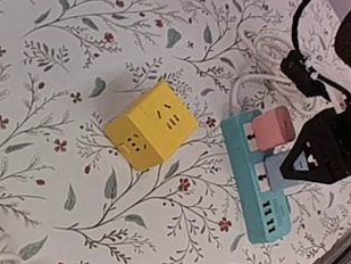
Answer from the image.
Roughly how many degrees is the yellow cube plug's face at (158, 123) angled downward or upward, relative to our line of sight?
19 deg up

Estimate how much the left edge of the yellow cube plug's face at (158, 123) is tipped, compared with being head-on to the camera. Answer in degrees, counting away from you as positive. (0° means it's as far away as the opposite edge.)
-30

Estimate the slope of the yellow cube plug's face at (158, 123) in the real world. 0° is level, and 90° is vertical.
1 deg

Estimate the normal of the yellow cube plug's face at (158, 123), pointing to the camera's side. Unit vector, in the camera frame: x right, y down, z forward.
[0.52, -0.26, -0.81]

